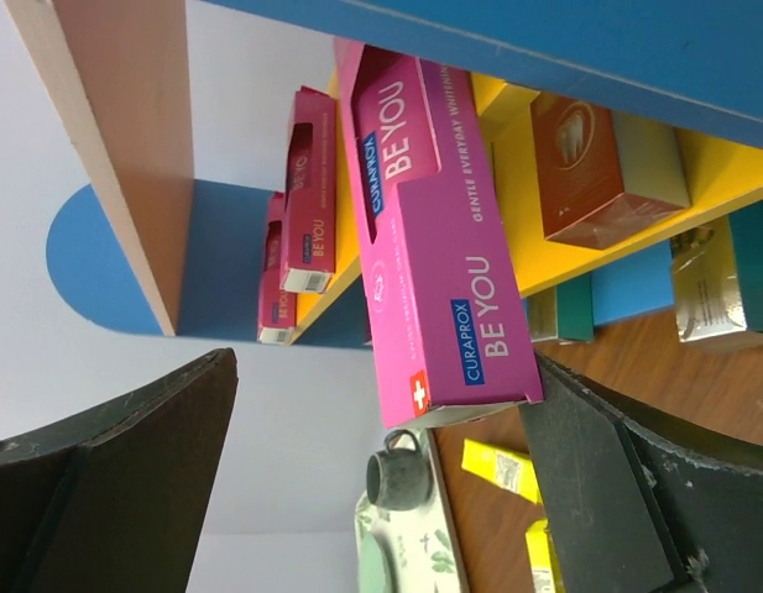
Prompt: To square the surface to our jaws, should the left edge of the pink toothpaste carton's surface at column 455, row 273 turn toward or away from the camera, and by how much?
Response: turn it away from the camera by 11 degrees

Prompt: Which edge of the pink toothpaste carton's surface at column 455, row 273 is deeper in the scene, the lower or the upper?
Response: upper

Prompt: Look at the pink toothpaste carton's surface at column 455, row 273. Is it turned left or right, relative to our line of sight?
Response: right

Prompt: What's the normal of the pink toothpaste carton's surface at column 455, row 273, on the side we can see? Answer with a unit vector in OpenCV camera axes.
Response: (0.19, -0.38, -0.90)

